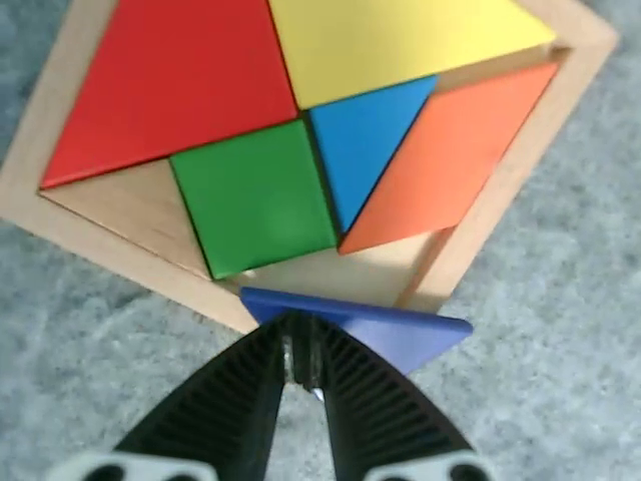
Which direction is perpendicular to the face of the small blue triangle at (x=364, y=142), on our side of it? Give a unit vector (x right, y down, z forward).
(0.07, 0.25, -0.97)
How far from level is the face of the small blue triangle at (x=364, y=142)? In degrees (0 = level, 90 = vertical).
1°
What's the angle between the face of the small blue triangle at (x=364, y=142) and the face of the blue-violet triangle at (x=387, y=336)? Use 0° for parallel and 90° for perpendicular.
12°
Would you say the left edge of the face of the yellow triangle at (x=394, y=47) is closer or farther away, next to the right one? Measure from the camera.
closer
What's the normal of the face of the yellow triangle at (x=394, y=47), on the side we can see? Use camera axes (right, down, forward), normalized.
(0.08, 0.23, -0.97)
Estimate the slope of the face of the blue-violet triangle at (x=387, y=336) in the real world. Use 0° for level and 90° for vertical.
12°
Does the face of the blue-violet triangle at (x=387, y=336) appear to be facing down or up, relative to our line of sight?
down
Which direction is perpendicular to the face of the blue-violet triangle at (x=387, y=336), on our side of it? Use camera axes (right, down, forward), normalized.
(-0.08, 0.39, -0.92)
